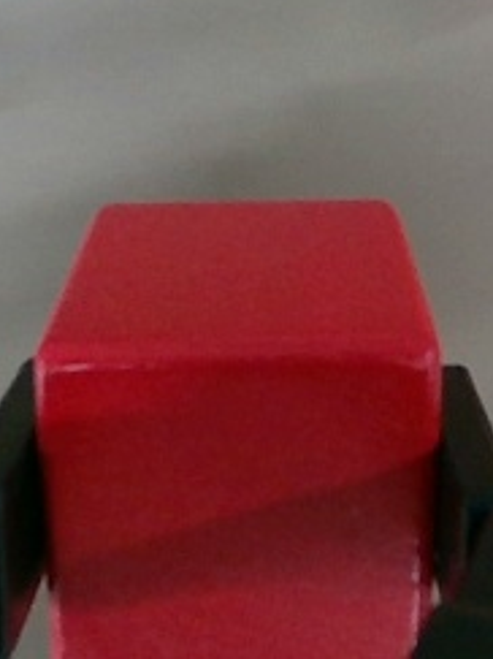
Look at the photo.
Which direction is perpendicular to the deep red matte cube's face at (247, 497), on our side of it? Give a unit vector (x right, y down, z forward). [-0.04, 0.42, -0.90]
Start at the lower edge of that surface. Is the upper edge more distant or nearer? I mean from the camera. nearer
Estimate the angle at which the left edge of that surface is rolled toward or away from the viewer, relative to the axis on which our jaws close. 1° toward
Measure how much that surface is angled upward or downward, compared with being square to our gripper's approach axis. 4° down
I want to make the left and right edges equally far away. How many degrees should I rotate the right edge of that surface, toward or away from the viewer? turn it 3° away from the viewer
